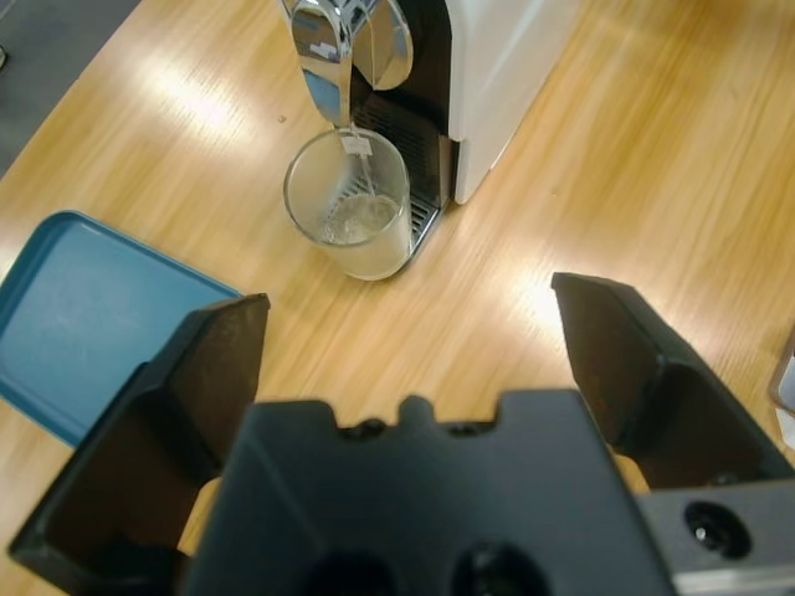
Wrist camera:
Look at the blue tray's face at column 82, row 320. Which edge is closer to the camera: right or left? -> the right edge
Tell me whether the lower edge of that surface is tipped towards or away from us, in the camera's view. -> towards us
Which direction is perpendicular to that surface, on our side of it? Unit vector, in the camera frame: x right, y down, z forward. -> [-0.10, -0.22, -0.97]
